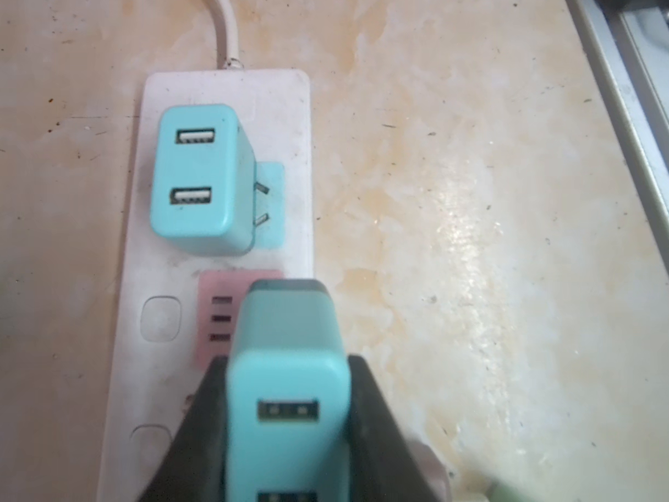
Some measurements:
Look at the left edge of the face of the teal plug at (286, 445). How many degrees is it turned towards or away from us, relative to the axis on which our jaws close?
1 degree away from us.
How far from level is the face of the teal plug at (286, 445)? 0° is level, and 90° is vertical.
17 degrees.
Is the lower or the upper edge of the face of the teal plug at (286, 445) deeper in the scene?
The lower edge.
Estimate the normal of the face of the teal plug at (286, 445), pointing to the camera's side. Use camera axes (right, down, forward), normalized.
x=0.12, y=0.21, z=-0.97
